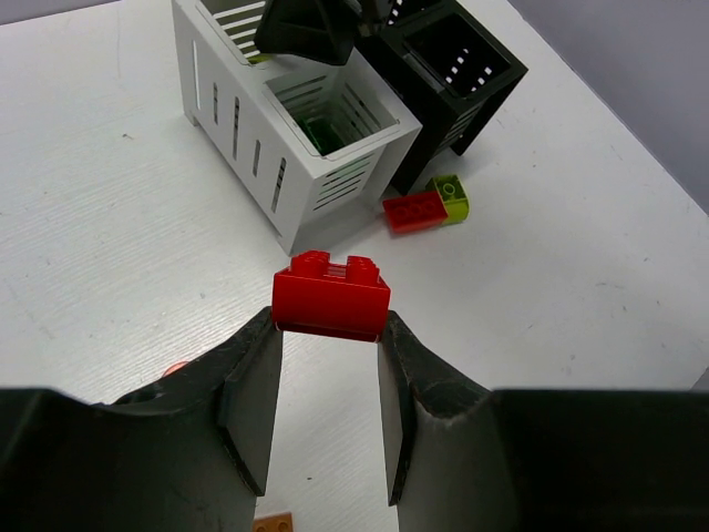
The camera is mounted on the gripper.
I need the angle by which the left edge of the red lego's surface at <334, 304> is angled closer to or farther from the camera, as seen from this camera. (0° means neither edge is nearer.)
Farther from the camera by 3°.
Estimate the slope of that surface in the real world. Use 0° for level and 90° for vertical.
36°.
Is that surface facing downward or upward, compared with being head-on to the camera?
Downward.
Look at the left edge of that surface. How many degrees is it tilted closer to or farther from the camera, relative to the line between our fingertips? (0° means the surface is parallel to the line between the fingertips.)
Farther from the camera by 1°.
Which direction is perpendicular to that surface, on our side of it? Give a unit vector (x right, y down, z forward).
x=0.00, y=0.17, z=-0.99
